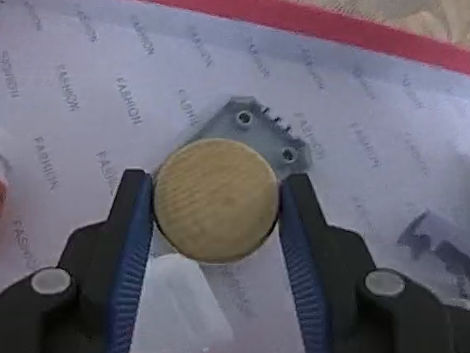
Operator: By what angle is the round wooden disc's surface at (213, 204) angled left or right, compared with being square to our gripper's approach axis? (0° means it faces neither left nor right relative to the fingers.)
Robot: 3 degrees left
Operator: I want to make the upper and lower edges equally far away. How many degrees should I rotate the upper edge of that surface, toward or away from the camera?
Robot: Turn it 11 degrees toward the camera
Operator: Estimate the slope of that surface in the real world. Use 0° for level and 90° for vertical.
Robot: 13 degrees
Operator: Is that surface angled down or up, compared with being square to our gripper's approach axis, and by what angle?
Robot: 43 degrees up
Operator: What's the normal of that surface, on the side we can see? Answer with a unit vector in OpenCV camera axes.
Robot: x=0.02, y=-0.25, z=-0.97
